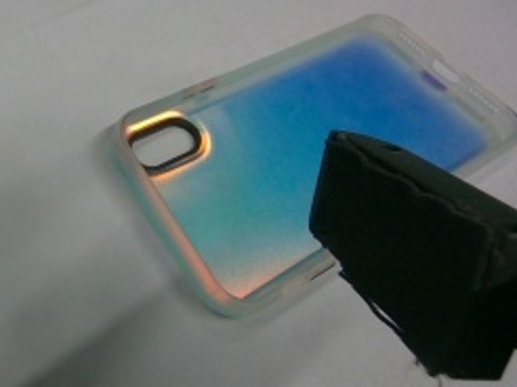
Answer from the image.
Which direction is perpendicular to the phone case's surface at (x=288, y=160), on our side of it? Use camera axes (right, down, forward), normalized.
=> [0.40, -0.43, -0.81]
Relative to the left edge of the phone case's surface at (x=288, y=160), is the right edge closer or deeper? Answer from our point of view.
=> deeper
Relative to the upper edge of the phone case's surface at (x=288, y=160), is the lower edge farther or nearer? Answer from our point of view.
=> nearer
